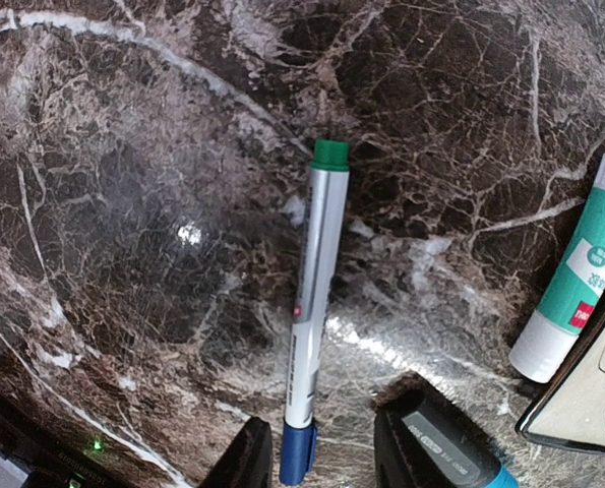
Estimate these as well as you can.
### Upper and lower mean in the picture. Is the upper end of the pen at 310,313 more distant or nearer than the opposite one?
nearer

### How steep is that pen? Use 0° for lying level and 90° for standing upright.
0°

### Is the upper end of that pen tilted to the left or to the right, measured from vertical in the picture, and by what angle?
7° to the right

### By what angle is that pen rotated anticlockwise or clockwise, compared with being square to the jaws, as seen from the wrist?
8° clockwise

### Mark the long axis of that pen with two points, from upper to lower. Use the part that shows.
333,141 and 288,485

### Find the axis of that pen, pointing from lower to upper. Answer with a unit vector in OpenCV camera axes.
x=0.11, y=-0.94, z=-0.33

